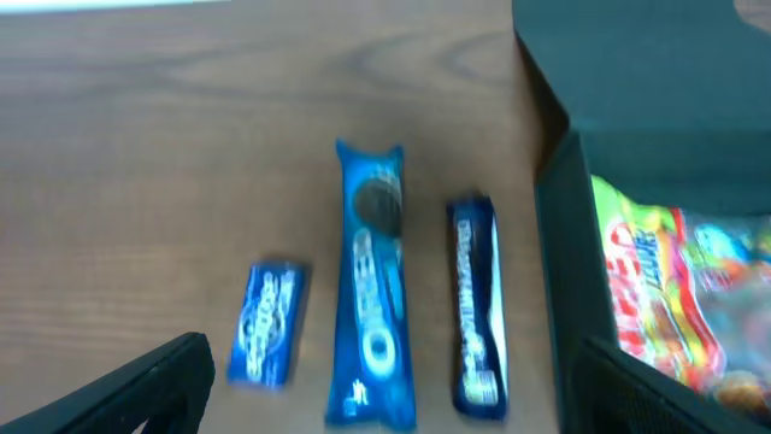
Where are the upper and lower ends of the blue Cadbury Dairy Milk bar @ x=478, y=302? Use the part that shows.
x=472, y=197 and x=484, y=418
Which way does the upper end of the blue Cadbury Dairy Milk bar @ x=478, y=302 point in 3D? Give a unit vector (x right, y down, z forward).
(0.04, -0.92, 0.40)
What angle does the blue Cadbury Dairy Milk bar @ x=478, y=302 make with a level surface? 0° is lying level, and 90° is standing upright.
2°
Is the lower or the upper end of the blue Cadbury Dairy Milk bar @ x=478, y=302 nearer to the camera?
Lower
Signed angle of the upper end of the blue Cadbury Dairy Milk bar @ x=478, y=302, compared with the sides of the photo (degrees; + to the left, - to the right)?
3
